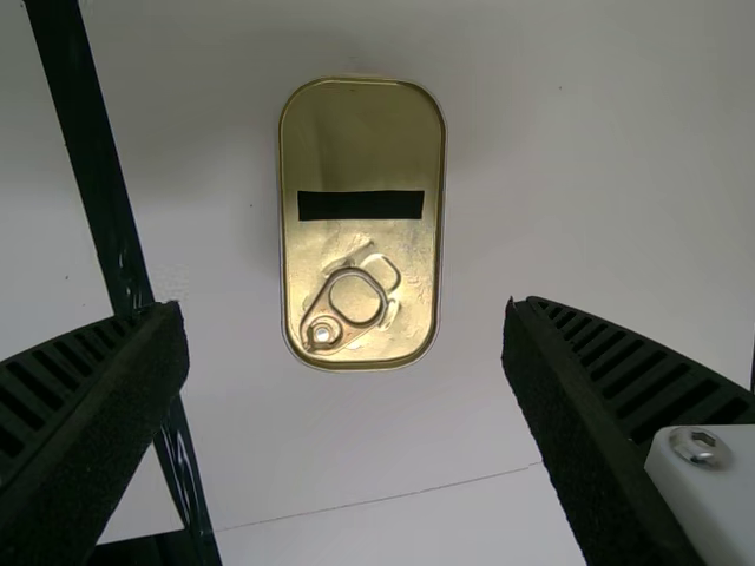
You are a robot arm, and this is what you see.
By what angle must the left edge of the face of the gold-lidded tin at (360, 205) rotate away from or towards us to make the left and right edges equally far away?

Turn it 5° away from us

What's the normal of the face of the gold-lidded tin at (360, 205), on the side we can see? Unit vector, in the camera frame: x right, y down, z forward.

x=0.12, y=0.24, z=-0.96

